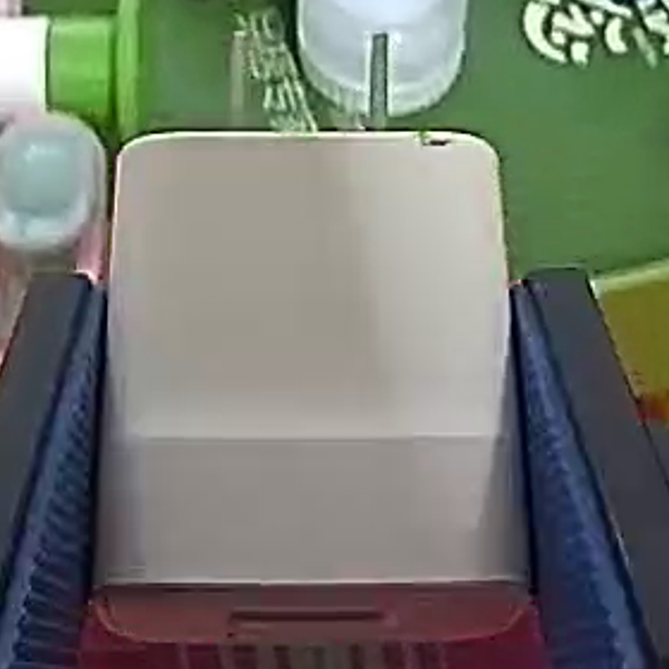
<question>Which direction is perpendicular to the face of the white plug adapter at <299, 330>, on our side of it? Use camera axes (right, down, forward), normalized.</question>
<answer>x=0.03, y=-0.39, z=-0.92</answer>
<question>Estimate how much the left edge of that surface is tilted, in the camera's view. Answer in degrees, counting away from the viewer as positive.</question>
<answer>0</answer>
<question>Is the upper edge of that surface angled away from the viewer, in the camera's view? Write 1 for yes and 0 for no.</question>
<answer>1</answer>
